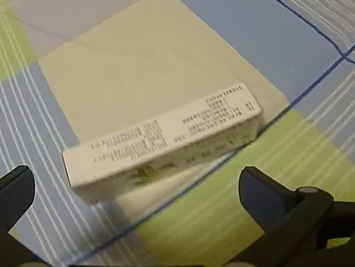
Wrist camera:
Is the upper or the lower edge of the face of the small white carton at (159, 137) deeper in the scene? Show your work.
Normal (right, down, forward): x=-0.03, y=-0.40, z=-0.92
Result: Upper

